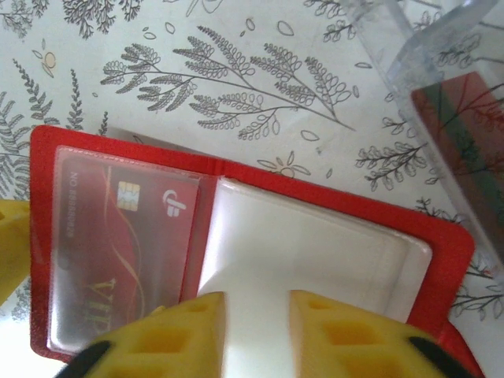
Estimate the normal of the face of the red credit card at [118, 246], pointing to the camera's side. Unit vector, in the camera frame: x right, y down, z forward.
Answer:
[-0.10, 0.23, -0.97]
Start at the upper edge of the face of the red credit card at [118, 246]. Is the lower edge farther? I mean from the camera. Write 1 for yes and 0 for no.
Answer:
1
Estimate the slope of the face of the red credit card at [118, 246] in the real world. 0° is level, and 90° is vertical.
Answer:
18 degrees
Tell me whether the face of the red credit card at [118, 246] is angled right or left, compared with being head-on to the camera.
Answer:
Left
